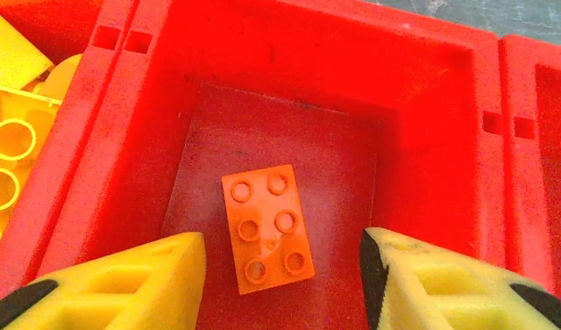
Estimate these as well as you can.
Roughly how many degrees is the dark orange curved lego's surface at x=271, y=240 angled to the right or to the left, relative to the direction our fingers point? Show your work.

Normal (right, down, forward): [0.11, -0.19, -0.98]
Fingers: [0.00, -0.55, 0.84]
Result: 10 degrees right

